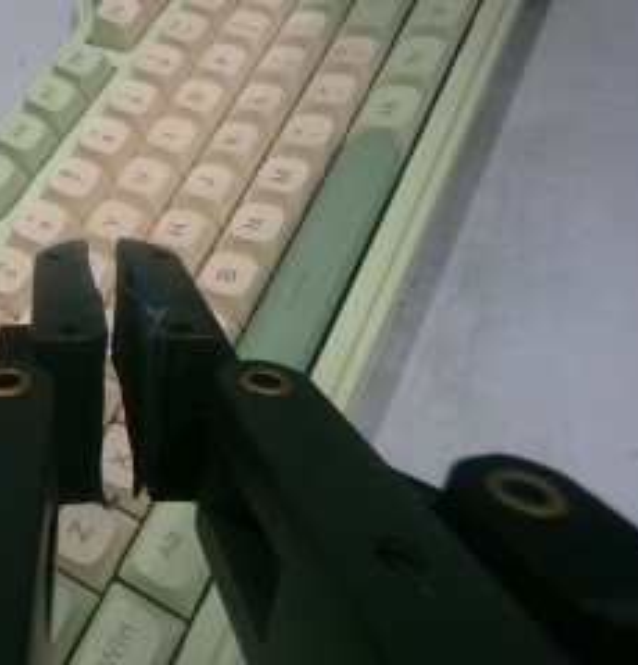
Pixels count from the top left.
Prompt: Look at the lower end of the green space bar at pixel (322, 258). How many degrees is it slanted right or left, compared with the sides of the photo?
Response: 26 degrees left

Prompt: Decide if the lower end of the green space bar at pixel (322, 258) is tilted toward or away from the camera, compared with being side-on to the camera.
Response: Toward the camera

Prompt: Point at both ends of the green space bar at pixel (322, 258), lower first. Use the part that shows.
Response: (268, 369) and (382, 134)

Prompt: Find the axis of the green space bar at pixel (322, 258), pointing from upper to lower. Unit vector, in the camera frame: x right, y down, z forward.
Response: [-0.34, 0.79, -0.52]

